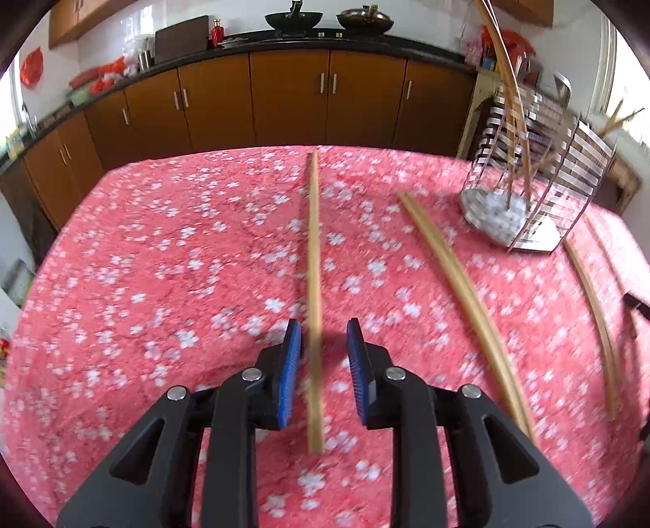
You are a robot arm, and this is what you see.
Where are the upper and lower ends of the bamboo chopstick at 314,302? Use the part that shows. 314,150 and 316,453
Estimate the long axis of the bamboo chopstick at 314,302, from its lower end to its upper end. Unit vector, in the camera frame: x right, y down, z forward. [-0.03, -0.78, 0.63]
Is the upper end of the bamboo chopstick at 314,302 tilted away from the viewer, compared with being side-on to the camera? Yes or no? Yes.
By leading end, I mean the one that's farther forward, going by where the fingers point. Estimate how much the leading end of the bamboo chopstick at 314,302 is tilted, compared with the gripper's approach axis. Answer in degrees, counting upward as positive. 36
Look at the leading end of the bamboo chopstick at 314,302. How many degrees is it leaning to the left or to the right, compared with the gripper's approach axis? To the left by 2°.
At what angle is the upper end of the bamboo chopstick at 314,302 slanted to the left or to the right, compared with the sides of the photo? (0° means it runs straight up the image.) 0°.
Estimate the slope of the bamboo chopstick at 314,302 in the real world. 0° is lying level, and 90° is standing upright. 0°.
